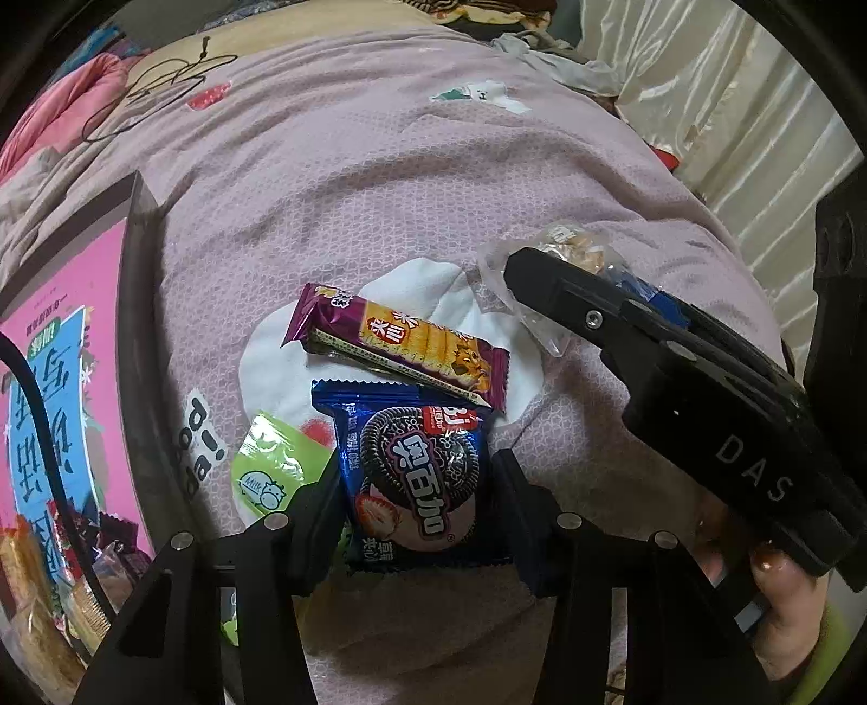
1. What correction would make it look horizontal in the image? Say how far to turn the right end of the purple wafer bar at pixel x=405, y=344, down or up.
turn it 19 degrees up
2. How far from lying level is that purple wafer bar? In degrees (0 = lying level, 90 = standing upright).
9 degrees
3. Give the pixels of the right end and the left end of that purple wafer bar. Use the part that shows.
x=514, y=384 and x=295, y=306
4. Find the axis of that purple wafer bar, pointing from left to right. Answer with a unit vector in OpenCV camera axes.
(0.93, 0.33, 0.17)
